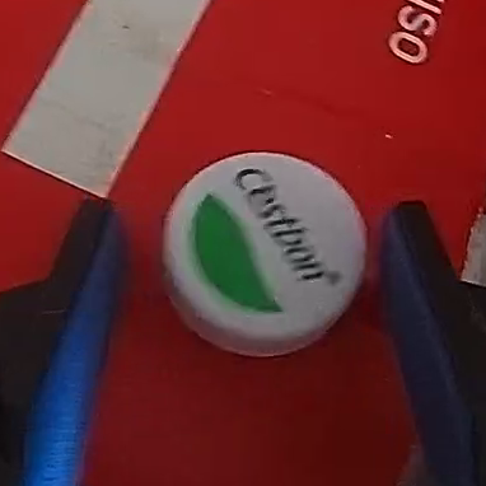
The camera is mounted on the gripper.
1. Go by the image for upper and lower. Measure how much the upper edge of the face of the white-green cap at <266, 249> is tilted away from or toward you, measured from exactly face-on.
17° away
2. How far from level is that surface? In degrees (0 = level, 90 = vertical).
8°
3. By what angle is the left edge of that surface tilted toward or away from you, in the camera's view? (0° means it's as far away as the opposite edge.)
6° toward
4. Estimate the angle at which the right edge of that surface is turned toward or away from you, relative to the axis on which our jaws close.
4° away
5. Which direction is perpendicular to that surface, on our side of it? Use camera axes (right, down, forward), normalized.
[0.08, -0.30, -0.95]
